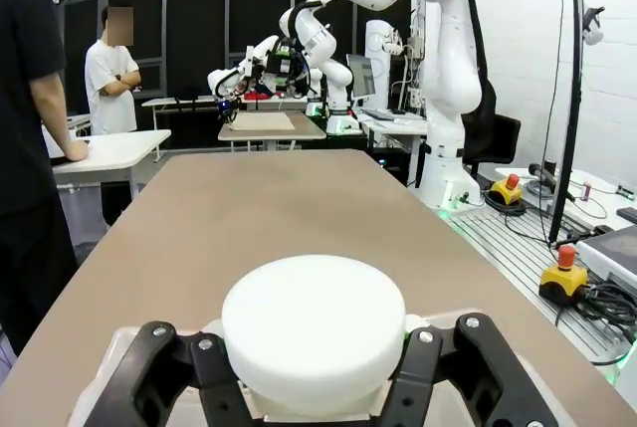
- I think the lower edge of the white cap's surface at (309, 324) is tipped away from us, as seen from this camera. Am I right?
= no
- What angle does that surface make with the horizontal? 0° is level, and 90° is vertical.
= 9°
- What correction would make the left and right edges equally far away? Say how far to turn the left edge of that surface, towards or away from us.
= turn it towards us by 3°
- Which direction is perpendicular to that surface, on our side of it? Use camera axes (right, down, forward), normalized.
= [-0.02, -0.86, -0.51]
